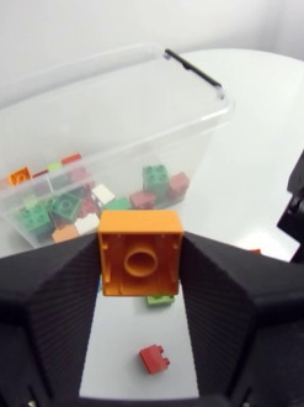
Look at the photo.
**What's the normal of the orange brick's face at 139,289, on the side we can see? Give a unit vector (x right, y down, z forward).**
x=0.05, y=0.34, z=-0.94

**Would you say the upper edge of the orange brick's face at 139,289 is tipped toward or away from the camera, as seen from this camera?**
Toward.

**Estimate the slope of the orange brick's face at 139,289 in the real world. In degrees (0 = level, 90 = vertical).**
54 deg.

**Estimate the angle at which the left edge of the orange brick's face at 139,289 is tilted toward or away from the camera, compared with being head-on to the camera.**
0 deg.

